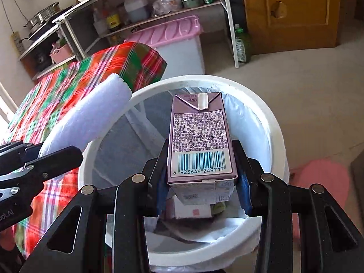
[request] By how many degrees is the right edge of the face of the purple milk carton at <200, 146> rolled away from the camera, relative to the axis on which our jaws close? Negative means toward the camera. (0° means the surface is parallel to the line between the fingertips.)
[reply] -4
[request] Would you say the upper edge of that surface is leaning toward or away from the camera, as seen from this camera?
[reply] away
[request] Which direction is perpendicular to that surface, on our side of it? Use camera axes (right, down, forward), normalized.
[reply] (-0.15, -0.60, -0.78)
